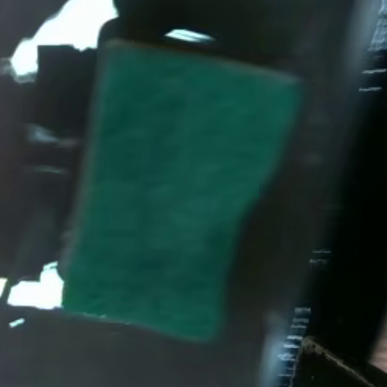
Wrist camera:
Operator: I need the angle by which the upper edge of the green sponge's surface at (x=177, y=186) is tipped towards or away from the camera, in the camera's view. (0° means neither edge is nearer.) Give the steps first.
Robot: Normal (right, down, forward): (0.12, 0.39, -0.91)
Result: towards the camera by 22 degrees
